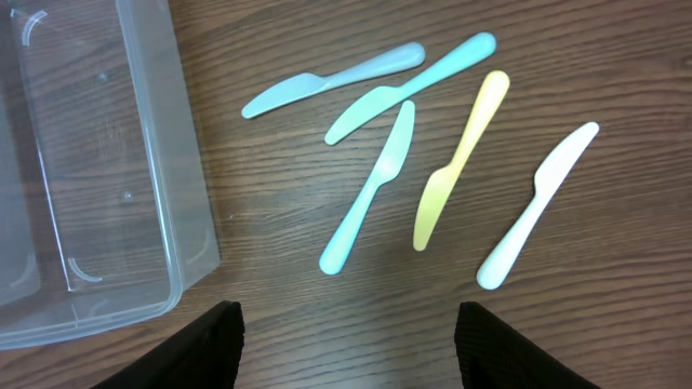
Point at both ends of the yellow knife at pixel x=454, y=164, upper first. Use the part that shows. x=505, y=73 and x=409, y=246
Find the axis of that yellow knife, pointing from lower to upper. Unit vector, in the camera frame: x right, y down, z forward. (0.48, -0.88, -0.06)
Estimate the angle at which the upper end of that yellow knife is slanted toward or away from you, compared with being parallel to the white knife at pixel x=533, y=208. 2 deg toward me
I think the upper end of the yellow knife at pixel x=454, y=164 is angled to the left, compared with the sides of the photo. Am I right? No
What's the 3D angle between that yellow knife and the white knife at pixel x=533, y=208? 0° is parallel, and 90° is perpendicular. 2 deg
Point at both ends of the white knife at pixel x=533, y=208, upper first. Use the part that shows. x=585, y=119 and x=485, y=288
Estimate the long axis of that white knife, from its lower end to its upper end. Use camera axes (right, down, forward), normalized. (0.50, -0.87, -0.03)
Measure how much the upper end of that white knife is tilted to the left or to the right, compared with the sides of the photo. 31 deg to the right
